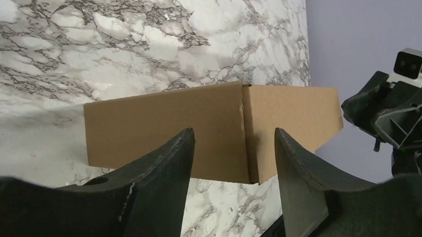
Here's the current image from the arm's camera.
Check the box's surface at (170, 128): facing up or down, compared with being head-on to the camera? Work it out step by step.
Normal (right, down, forward): [-0.62, 0.14, -0.77]
Result: Down.
